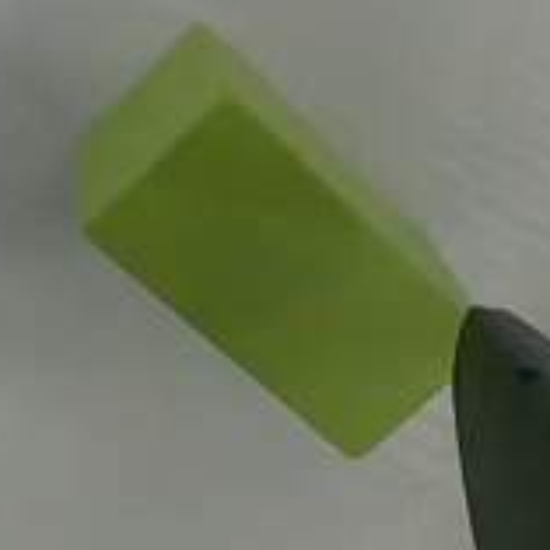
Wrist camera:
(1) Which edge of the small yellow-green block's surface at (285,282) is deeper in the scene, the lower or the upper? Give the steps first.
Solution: Normal (right, down, forward): [0.19, 0.46, -0.87]
Result: Lower
